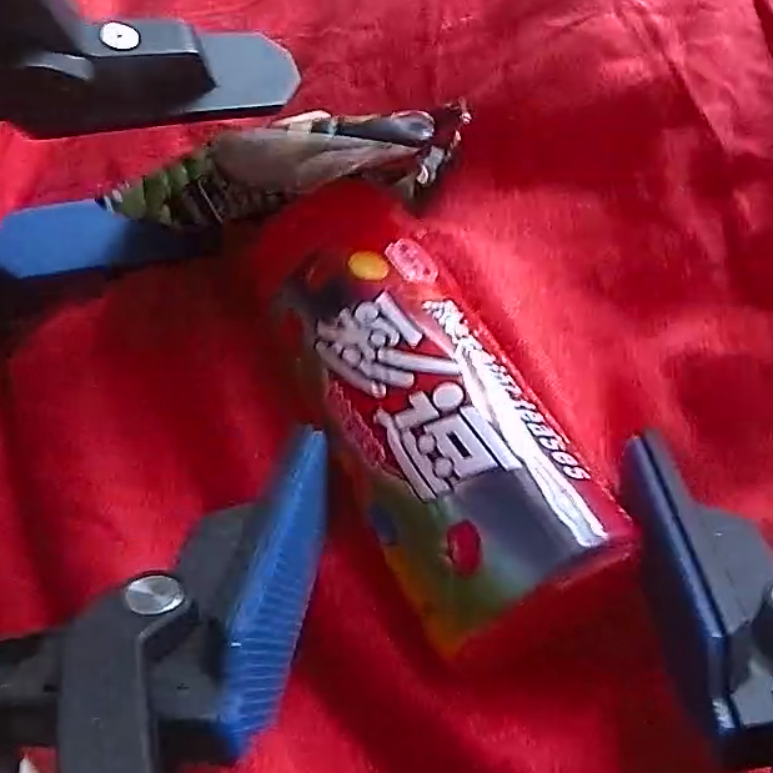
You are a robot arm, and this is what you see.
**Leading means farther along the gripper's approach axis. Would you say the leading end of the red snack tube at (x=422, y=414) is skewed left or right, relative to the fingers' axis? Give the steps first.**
Ends: upper (x=311, y=193); lower (x=540, y=629)
Axis, lower to upper (right, down, forward): [-0.36, -0.74, 0.57]
Fingers: [0.11, -0.41, 0.91]
Result: Left.

